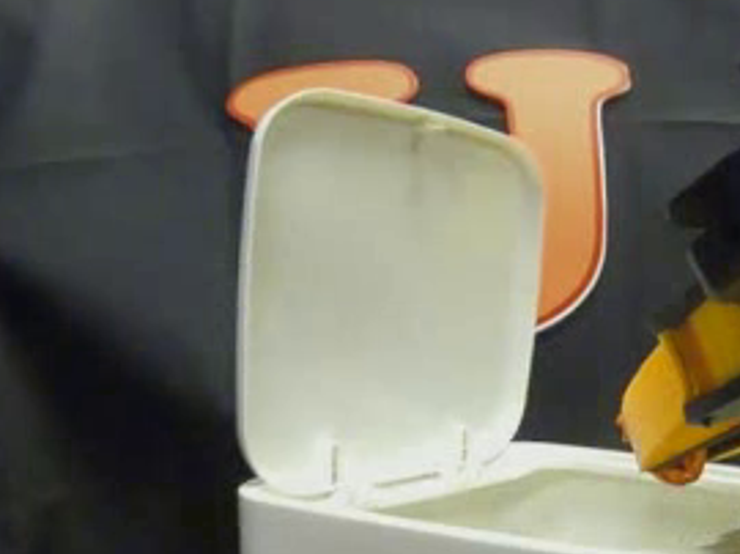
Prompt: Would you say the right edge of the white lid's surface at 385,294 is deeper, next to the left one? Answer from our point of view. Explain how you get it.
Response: Normal (right, down, forward): (0.73, -0.02, -0.69)
Result: Yes

